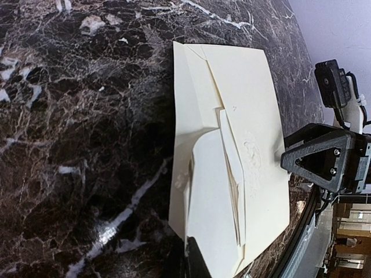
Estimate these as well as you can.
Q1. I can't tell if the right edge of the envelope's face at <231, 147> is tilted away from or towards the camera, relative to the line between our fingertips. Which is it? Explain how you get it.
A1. Normal (right, down, forward): [0.64, -0.08, -0.76]
Line between the fingertips: [1.00, -0.02, 0.01]
Result: away

